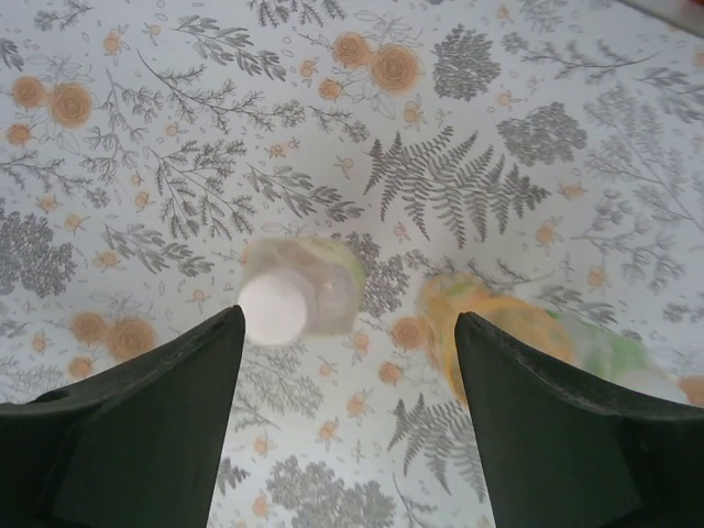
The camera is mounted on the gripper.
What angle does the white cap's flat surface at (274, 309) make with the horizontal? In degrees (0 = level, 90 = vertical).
2°
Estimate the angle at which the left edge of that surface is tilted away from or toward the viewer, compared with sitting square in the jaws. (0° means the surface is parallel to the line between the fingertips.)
2° away
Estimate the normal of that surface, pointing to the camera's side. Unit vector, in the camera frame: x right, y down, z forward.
x=-0.04, y=0.02, z=-1.00
